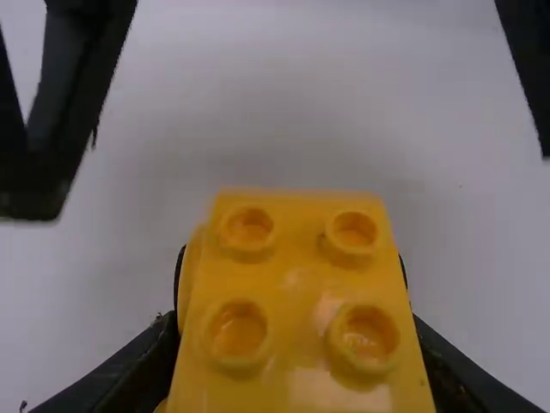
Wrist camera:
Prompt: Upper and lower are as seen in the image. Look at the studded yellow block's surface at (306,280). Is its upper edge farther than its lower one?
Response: yep

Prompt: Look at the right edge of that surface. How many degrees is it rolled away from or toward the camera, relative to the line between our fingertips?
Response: 2 degrees away from the camera

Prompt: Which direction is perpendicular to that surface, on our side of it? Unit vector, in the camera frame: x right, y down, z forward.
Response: x=0.02, y=-0.62, z=-0.78

